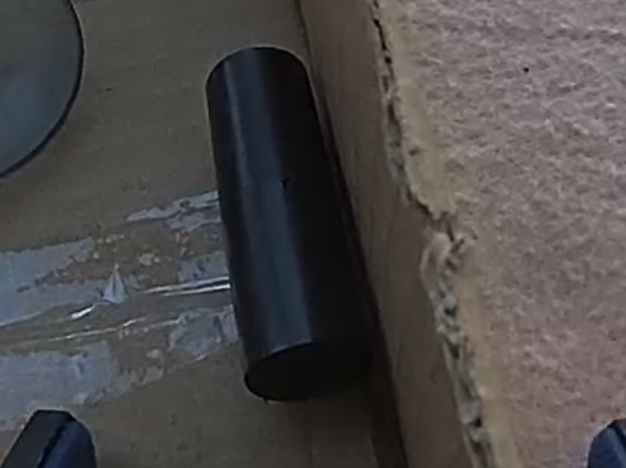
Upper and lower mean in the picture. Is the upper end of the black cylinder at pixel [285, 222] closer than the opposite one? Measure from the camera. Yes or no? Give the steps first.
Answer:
Ends: upper [260, 46]; lower [311, 398]
Axis, lower to upper (right, down, forward): (-0.14, -0.85, 0.50)
Result: no
